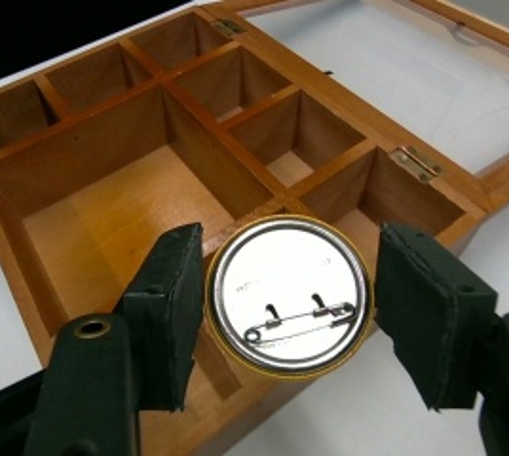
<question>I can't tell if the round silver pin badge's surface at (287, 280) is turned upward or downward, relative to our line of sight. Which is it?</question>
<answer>Upward</answer>
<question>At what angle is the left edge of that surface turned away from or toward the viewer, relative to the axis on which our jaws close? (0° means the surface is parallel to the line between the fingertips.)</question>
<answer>Away from the viewer by 2 deg</answer>
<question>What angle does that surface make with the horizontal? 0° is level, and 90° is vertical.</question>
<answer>11 deg</answer>
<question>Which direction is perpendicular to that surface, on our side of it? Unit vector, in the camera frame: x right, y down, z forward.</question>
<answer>[-0.03, -0.40, -0.92]</answer>
